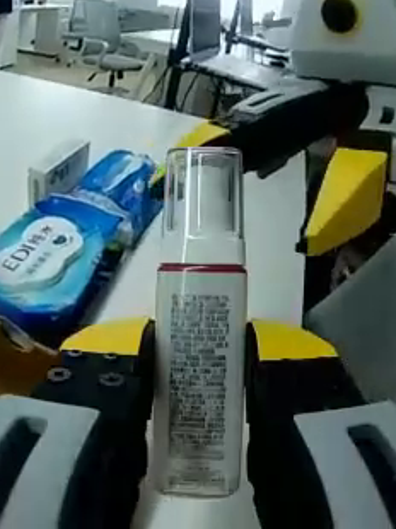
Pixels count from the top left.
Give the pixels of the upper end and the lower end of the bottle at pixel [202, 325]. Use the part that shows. [204, 148] and [199, 495]
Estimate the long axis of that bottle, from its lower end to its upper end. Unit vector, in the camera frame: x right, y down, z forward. (0.02, -1.00, 0.08)
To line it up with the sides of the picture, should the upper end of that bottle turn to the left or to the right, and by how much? Turn it to the left by 1 degree
